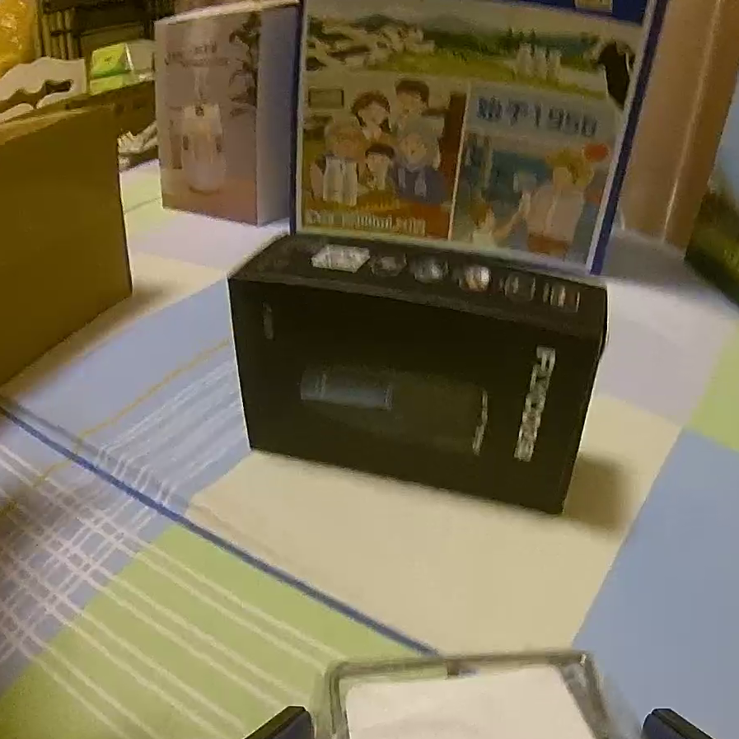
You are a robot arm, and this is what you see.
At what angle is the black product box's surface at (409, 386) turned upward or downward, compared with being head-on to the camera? down by 30 deg
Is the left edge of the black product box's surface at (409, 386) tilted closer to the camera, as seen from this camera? no
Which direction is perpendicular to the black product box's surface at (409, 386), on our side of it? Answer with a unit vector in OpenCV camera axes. x=-0.33, y=0.46, z=-0.82
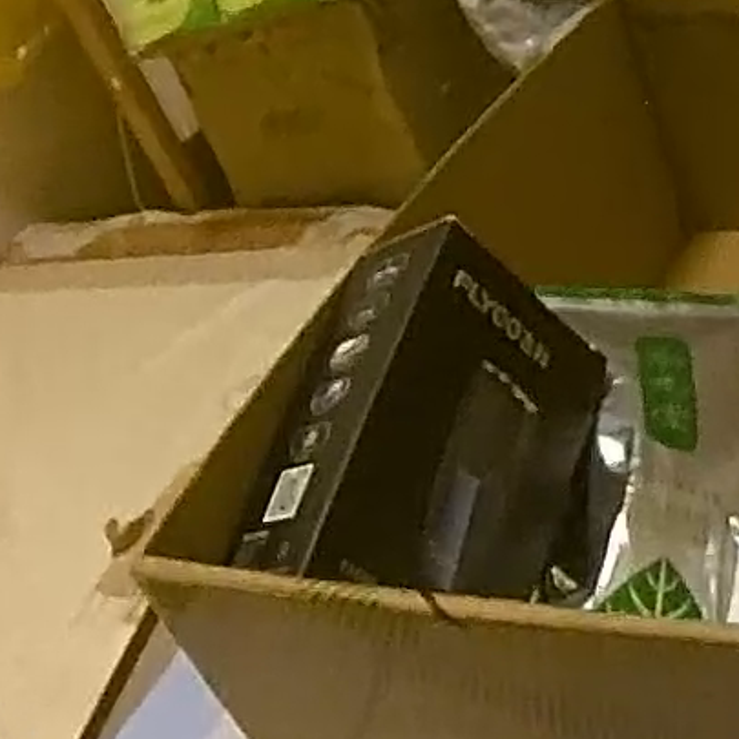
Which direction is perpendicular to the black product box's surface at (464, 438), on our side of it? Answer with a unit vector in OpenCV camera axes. x=0.62, y=-0.17, z=-0.77
